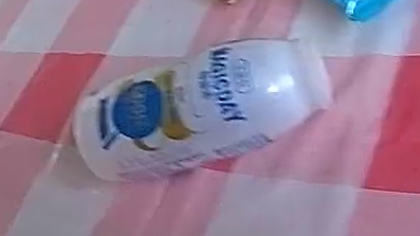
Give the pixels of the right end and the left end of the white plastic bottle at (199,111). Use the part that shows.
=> (326,67) and (72,151)
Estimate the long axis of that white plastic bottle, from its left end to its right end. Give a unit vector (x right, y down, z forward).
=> (0.89, -0.29, -0.34)
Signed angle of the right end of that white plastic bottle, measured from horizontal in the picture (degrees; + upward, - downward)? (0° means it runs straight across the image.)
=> 18
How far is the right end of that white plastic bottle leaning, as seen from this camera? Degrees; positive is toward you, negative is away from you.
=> 21
